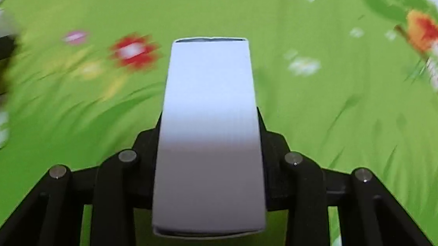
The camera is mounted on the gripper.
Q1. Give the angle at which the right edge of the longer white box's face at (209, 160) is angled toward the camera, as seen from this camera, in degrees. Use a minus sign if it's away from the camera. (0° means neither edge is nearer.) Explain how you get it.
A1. Normal (right, down, forward): [0.05, -0.42, -0.90]
Result: -1

